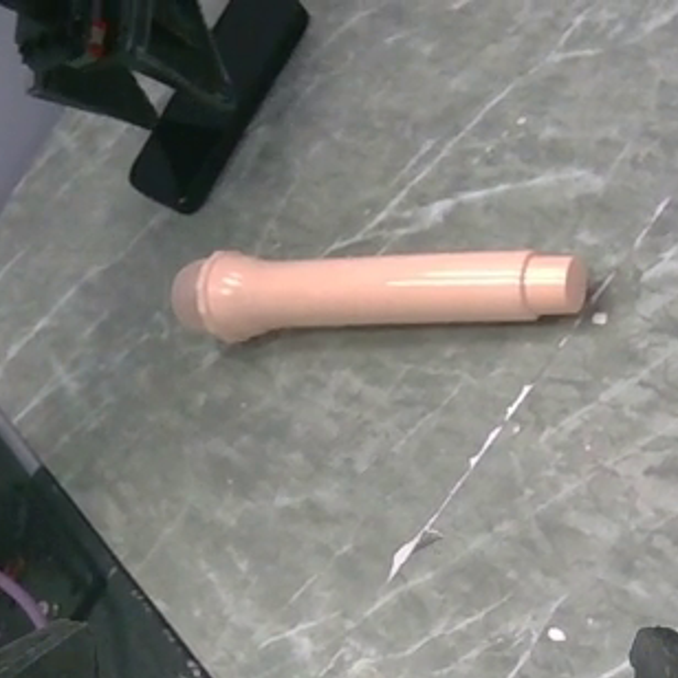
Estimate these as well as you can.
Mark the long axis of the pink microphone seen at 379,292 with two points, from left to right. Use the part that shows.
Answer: 172,298 and 586,287
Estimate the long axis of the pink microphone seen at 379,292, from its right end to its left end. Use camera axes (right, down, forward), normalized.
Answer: [-0.82, 0.00, 0.57]
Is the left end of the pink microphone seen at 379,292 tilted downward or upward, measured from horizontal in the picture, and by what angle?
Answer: Downward by 2°.
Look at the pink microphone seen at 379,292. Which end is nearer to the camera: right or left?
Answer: The right end.
